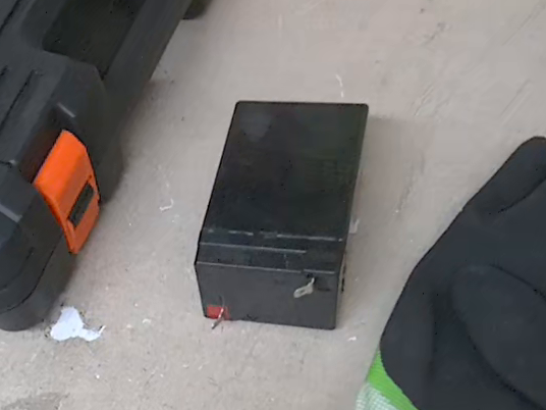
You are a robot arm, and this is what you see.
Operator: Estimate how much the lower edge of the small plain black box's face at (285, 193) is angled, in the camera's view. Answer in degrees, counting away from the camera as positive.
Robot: -42
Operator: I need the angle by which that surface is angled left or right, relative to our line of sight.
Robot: left by 2°
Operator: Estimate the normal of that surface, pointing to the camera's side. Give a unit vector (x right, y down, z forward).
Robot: [-0.04, -0.66, -0.75]
